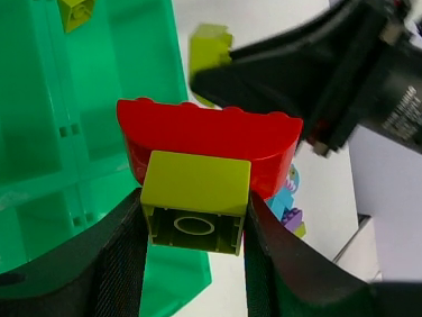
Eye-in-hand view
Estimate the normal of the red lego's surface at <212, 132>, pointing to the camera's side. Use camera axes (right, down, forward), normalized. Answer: [0.00, -0.49, -0.87]
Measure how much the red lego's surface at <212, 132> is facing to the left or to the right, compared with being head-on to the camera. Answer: 1 degree right.
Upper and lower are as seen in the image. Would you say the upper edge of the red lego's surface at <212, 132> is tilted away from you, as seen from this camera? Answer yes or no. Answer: Yes.
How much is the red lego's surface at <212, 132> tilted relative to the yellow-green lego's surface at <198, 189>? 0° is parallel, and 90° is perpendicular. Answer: 1 degree.
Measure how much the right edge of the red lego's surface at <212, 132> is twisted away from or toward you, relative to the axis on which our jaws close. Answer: 1 degree away.
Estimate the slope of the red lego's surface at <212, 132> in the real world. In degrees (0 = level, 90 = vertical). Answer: 56 degrees.
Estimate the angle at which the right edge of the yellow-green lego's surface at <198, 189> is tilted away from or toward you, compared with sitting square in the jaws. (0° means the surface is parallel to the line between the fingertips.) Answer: 0 degrees.
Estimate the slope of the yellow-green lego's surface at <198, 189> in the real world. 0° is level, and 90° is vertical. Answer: 56 degrees.
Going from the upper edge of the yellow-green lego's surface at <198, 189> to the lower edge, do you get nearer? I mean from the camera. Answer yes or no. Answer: Yes.
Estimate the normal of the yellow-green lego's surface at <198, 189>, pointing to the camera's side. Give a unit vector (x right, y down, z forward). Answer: [0.00, -0.48, -0.88]
